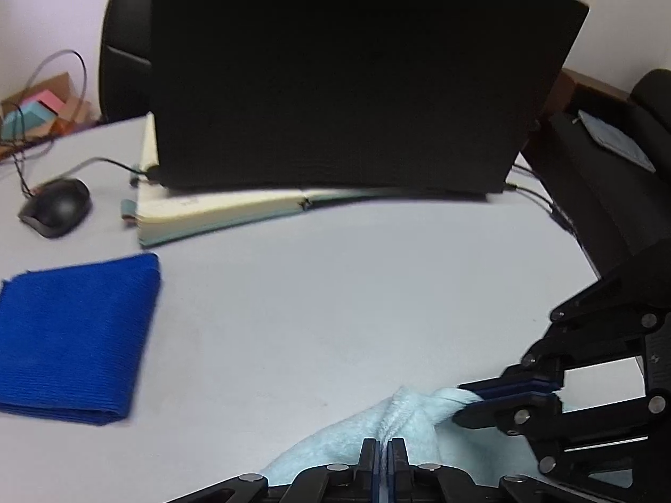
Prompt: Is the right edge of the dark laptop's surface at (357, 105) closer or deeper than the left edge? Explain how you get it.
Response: Normal (right, down, forward): x=0.16, y=0.72, z=-0.68
Result: deeper

